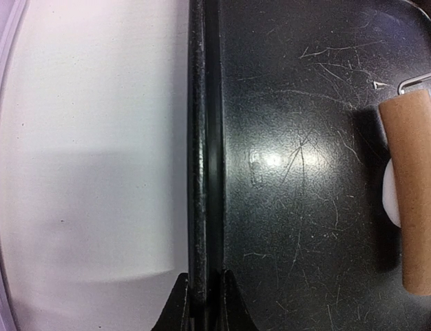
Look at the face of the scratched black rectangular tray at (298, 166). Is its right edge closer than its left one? no
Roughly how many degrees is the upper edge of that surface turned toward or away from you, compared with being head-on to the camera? 4° away
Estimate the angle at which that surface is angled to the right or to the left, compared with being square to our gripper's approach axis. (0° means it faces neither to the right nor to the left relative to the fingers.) 2° right
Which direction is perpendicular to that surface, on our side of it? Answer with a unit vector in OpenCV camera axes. (0.07, -0.06, -1.00)
